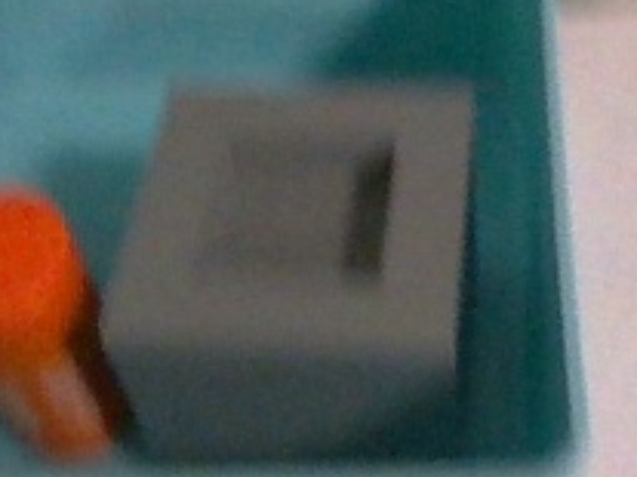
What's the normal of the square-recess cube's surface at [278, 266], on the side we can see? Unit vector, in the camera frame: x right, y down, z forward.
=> x=-0.11, y=-0.62, z=-0.78
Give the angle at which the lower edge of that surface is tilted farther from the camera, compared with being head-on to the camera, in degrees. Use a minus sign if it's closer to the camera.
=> -37
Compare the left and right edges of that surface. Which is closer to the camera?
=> Right.
